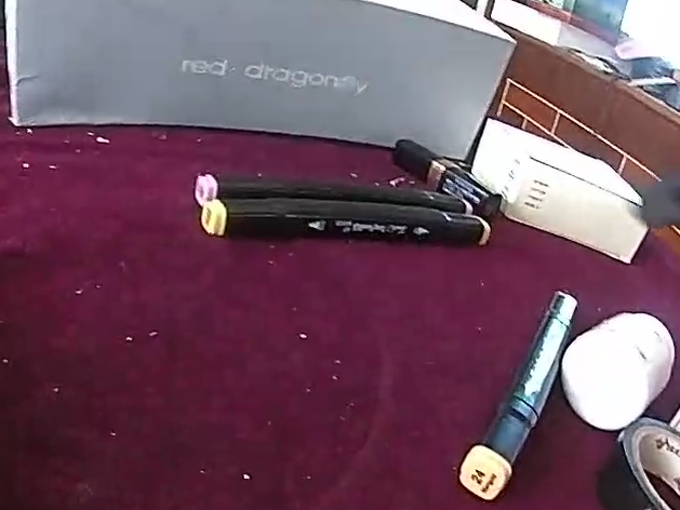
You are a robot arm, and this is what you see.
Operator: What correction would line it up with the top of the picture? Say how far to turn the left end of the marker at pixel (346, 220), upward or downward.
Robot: Turn it 3 degrees down
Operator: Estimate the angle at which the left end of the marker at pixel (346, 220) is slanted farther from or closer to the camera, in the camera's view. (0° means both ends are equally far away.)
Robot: 34 degrees closer
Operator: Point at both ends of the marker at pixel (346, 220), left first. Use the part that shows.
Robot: (201, 217) and (490, 233)
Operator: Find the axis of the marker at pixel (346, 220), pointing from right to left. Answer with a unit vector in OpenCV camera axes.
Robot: [-0.85, 0.00, -0.52]
